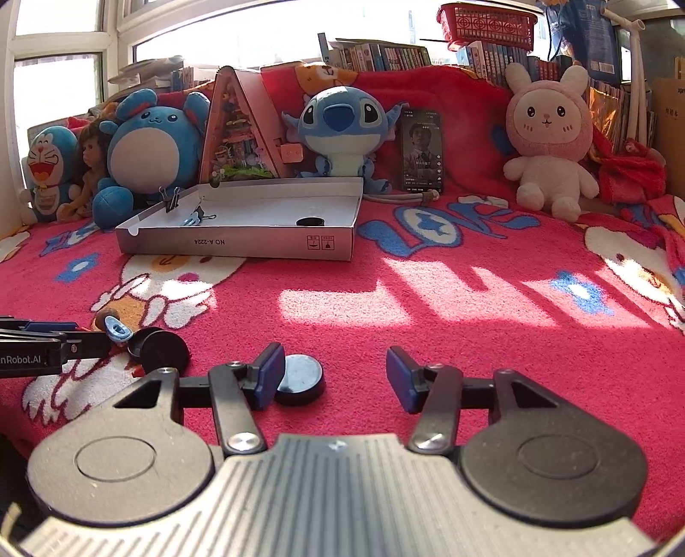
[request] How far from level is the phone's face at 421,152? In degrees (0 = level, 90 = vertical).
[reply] 67°
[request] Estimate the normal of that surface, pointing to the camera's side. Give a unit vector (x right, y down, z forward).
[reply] (-0.09, 0.14, -0.99)
